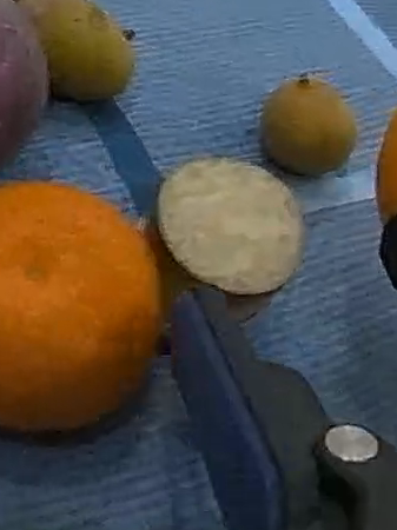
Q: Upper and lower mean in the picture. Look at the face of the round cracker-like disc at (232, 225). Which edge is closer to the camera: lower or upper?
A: the lower edge
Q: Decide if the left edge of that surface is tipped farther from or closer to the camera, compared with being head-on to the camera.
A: closer to the camera
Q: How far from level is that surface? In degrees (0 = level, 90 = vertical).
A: 4°
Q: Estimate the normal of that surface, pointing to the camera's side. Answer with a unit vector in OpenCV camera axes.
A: x=0.30, y=-0.46, z=-0.83
